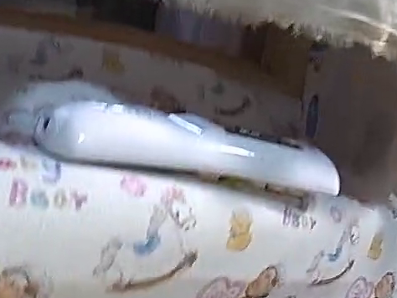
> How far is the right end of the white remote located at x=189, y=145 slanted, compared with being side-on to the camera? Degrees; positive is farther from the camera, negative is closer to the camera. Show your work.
Ends: right x=341, y=179; left x=34, y=127
Axis, left to right (right, down, forward): (0.86, 0.13, 0.50)
Result: 32
